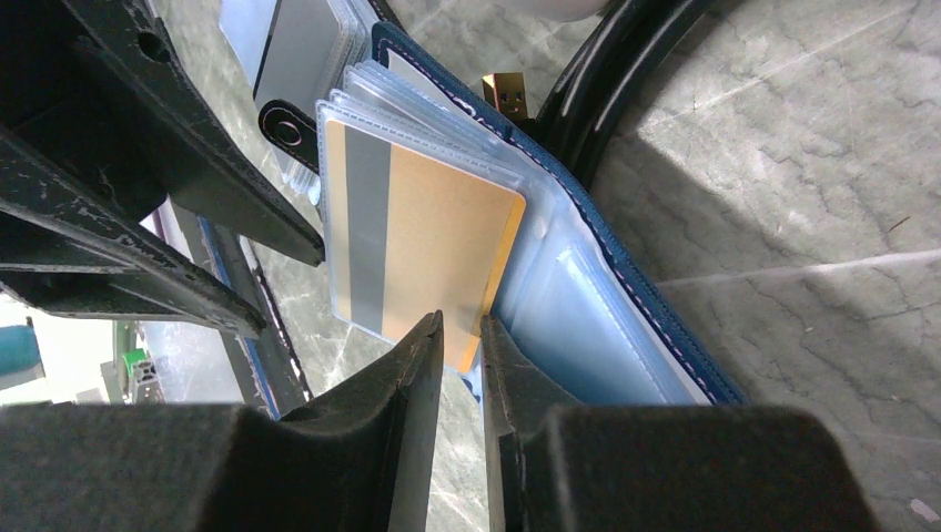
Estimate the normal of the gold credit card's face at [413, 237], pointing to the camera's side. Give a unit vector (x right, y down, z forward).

[-0.40, 0.63, -0.67]

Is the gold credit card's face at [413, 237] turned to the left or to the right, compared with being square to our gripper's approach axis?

to the left

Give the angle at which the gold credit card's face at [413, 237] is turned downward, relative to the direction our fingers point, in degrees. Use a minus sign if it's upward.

-7

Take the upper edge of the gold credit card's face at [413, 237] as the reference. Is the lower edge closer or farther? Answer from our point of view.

farther

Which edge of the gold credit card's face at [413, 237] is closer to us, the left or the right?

the right edge

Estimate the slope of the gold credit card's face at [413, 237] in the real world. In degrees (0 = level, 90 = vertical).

33°

